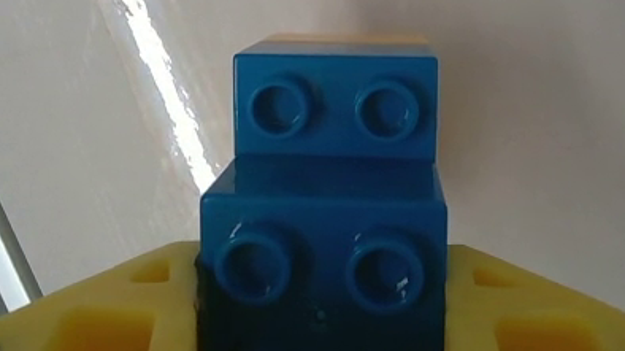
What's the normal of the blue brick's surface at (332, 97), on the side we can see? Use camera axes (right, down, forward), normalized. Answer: [-0.15, 0.21, -0.97]
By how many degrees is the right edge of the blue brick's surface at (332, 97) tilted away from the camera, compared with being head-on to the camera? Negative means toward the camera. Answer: -7
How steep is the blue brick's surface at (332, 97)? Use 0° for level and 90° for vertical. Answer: 7°
